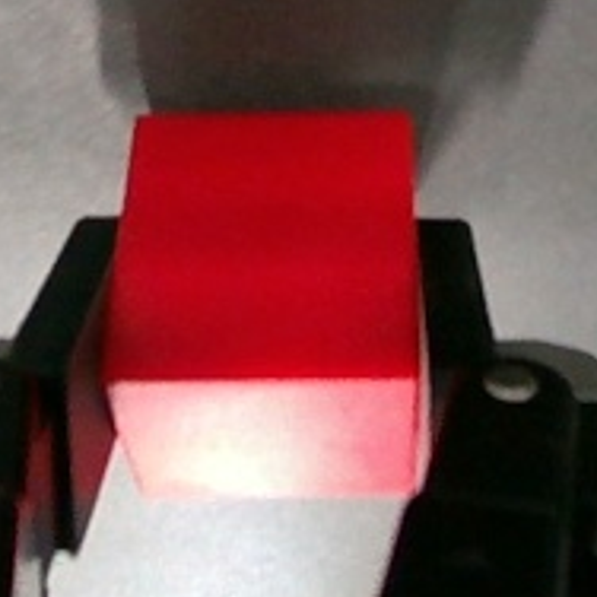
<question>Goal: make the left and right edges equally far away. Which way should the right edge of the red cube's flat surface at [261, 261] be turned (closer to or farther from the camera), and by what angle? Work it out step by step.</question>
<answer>Normal (right, down, forward): (-0.04, -0.38, -0.92)
Result: Turn it 4° farther from the camera</answer>
